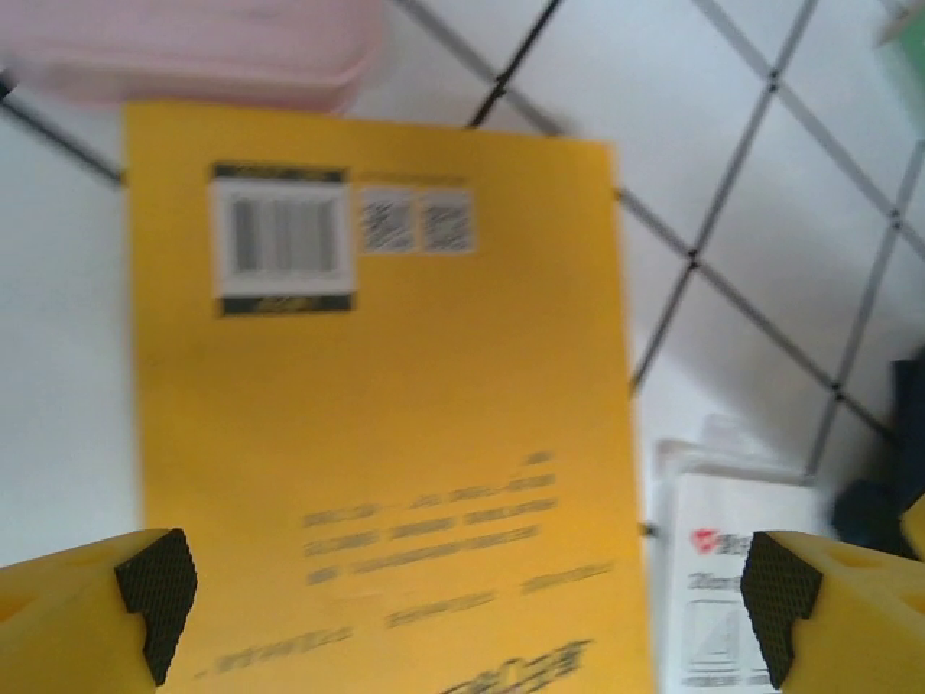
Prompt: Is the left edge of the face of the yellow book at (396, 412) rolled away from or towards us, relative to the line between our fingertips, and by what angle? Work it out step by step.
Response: Normal (right, down, forward): x=0.40, y=-0.07, z=-0.91
Line between the fingertips: x=1.00, y=0.00, z=0.00
Result: towards by 24°

